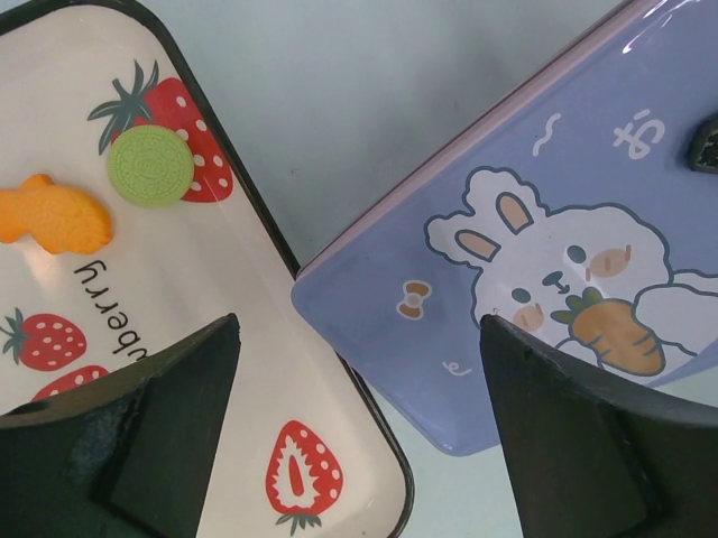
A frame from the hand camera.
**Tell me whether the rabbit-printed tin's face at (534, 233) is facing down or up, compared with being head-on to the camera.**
down

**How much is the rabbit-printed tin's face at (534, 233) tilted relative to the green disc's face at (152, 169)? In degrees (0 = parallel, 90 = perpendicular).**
34°

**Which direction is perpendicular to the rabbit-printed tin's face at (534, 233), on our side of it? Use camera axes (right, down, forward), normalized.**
(-0.25, 0.46, -0.85)

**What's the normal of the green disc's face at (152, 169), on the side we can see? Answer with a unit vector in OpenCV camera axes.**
(0.18, 0.08, -0.98)

